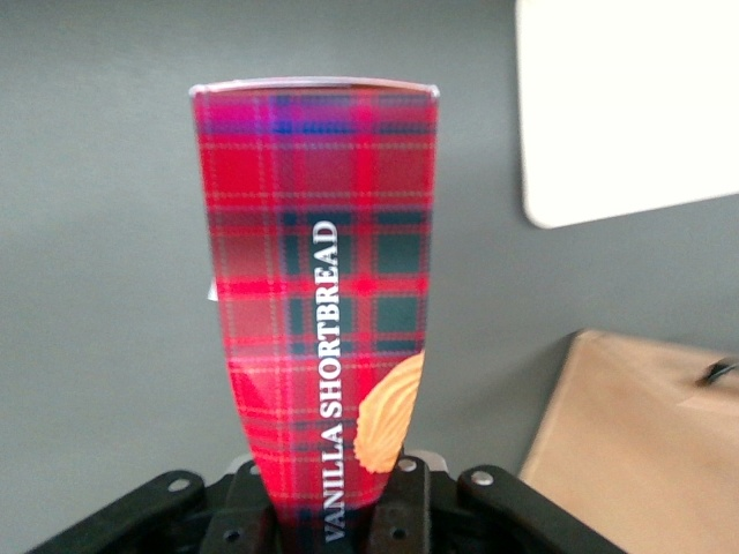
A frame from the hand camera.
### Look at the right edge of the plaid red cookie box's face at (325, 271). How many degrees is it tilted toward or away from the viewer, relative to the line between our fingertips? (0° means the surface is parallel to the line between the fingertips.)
Away by 7 deg.

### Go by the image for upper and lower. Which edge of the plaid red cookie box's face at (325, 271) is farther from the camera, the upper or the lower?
Lower.

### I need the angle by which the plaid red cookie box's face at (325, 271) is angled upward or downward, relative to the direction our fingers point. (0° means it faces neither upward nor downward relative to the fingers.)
Down by 9 deg.

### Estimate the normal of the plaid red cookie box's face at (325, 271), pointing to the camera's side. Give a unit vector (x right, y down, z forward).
(0.12, 0.30, -0.95)

